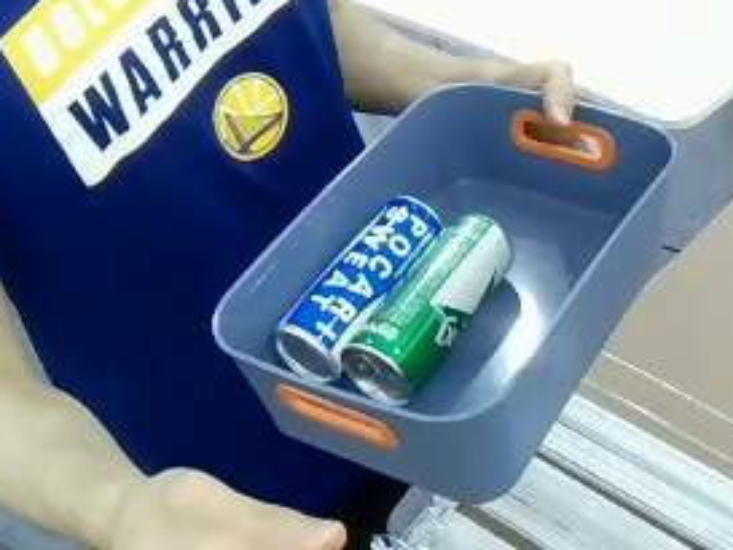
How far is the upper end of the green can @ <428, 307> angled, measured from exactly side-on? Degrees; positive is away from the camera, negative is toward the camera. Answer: 28
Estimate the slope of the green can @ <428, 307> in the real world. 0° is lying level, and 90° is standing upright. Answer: 1 degree
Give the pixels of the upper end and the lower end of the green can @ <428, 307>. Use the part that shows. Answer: <499, 226> and <360, 390>
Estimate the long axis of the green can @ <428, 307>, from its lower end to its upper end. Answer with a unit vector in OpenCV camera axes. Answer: (0.60, -0.66, 0.45)
